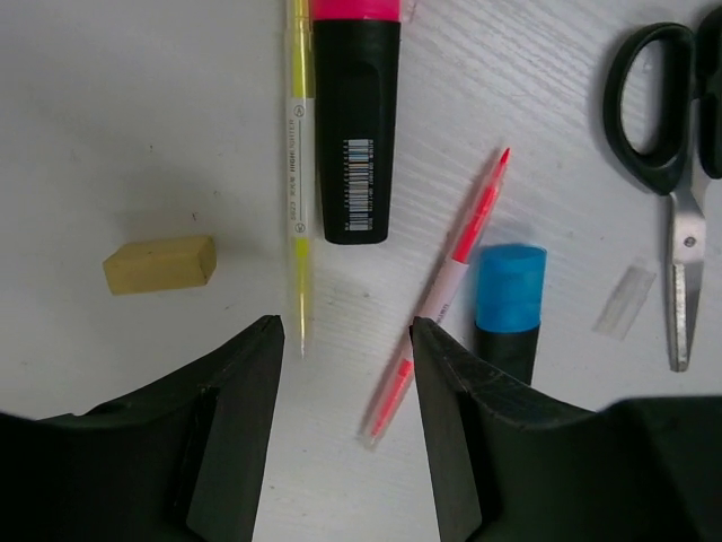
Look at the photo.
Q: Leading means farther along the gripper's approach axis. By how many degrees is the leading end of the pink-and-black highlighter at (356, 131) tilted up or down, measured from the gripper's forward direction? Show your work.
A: Ends: upper (356, 0); lower (356, 244)
Axis, lower to upper (right, down, forward): [0.00, -0.91, -0.42]
Fingers: [0.00, -0.77, 0.64]
Result: 65 degrees up
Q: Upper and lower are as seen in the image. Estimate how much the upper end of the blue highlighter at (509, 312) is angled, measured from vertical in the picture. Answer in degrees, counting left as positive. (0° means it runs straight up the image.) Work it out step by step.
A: Ends: upper (510, 244); lower (507, 382)
Result: -1
